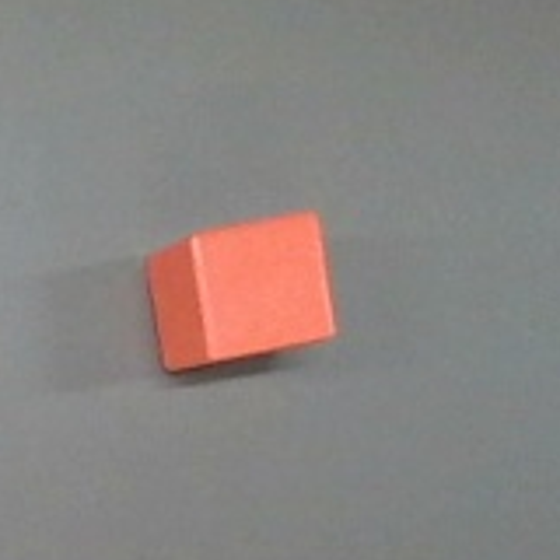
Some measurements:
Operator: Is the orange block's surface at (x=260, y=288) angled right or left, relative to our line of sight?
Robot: right
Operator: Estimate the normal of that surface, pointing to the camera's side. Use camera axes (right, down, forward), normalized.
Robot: [0.41, -0.05, -0.91]
